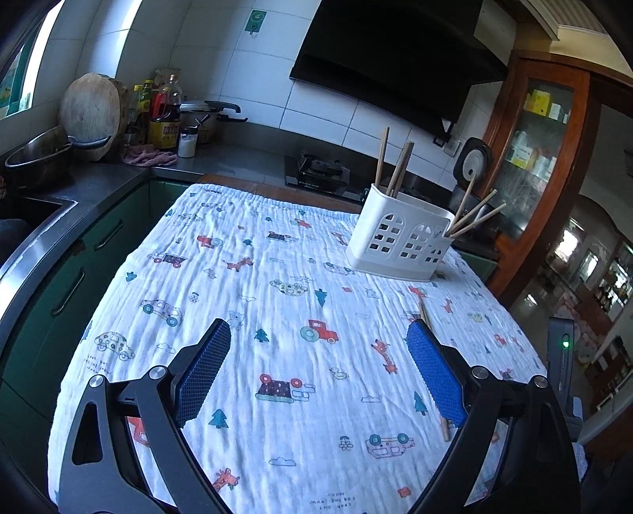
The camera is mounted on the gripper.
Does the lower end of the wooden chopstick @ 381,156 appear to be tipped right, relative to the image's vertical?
No
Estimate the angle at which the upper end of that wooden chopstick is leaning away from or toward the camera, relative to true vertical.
7 deg away
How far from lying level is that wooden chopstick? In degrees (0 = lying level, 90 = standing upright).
76 deg
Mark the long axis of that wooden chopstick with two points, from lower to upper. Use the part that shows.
376,187 and 386,126
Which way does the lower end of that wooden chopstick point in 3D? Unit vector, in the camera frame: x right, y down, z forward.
(-0.14, 0.92, 0.38)
